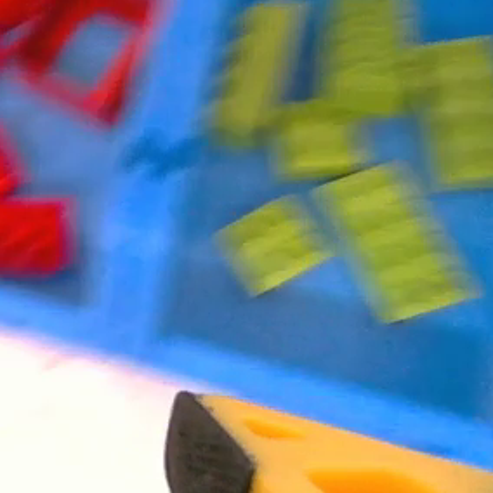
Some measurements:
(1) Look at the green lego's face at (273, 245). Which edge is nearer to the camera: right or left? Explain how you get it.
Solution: Normal (right, down, forward): (0.12, -0.14, -0.98)
Result: The left edge
